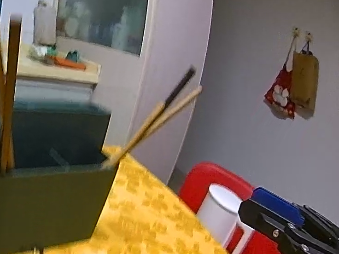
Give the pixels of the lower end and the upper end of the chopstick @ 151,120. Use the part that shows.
105,171 and 194,67

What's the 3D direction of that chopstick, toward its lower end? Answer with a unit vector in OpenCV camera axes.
[-0.69, 0.71, 0.15]

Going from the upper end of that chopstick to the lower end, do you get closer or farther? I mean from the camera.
farther

